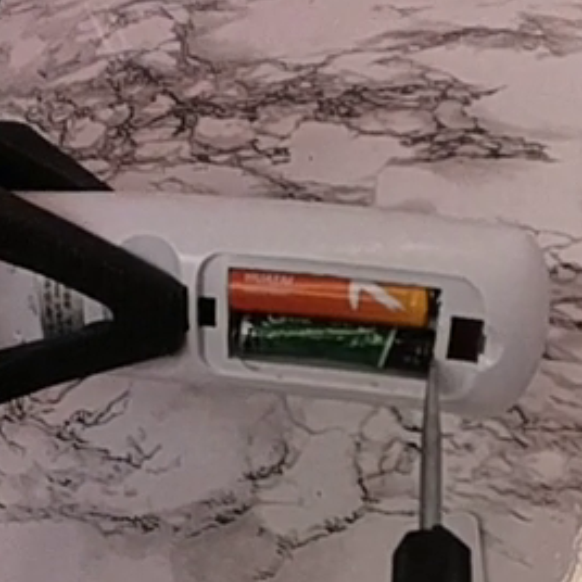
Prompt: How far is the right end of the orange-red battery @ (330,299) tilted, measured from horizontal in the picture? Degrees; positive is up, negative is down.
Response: -6

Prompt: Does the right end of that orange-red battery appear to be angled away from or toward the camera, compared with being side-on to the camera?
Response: Toward.

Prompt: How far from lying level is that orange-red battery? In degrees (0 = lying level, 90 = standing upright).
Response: 9°.

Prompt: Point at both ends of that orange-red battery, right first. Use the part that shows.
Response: (432,311) and (227,289)

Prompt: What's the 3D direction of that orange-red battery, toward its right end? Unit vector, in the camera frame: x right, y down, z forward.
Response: x=0.97, y=0.10, z=-0.21

